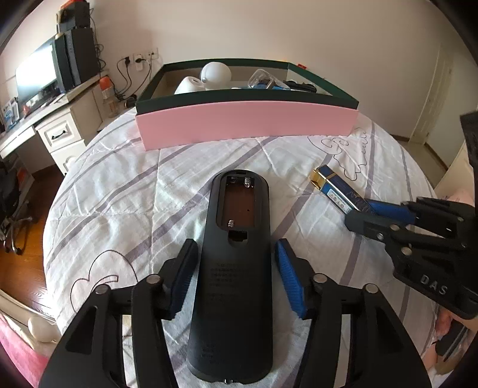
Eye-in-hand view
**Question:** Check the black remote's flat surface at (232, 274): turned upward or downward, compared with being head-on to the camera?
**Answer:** Upward.

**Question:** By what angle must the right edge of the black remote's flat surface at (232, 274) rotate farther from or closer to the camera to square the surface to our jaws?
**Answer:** Turn it closer to the camera by 1°.

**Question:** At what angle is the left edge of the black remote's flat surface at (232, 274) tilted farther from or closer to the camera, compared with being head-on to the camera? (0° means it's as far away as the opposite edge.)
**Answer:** Closer to the camera by 1°.

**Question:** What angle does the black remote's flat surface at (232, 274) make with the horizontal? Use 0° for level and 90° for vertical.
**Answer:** 5°.

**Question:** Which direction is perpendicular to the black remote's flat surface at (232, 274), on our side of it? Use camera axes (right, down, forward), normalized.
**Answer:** x=0.04, y=-0.71, z=-0.71

